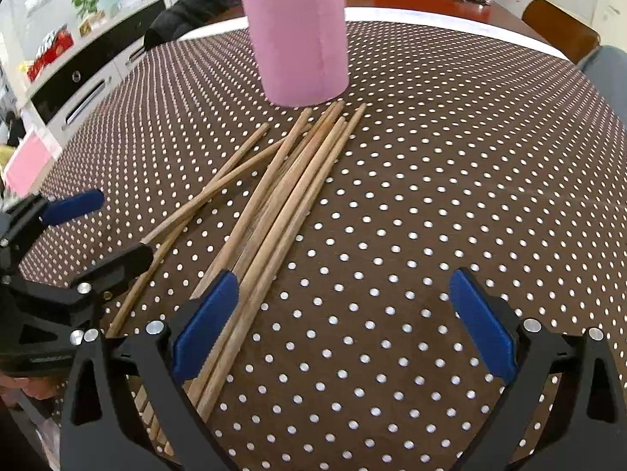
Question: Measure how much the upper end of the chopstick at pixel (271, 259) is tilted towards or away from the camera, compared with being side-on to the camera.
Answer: 23° away.

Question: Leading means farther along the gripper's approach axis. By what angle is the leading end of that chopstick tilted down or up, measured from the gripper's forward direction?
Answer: 40° up.

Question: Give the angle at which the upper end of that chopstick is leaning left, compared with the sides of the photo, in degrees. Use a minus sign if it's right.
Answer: -26

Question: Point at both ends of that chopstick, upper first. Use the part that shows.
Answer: (357, 100) and (199, 418)

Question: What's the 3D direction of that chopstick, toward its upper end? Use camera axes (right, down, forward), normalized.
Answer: (0.39, -0.84, 0.38)

